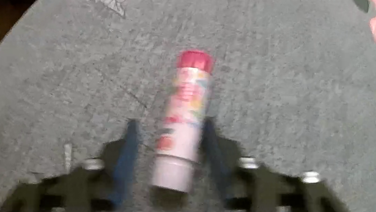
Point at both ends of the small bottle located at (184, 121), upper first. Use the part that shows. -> (199, 50) and (167, 192)
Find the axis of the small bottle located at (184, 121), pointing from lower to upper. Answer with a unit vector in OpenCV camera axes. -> x=0.19, y=-0.91, z=0.38
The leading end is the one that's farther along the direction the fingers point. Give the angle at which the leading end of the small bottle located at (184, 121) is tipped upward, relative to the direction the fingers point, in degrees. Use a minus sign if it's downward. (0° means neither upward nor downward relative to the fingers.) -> 44
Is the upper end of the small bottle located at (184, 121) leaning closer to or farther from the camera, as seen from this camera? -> farther from the camera
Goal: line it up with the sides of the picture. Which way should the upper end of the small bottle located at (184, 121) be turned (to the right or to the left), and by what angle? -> turn it 13° to the left
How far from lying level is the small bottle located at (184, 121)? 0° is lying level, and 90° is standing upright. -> 3°
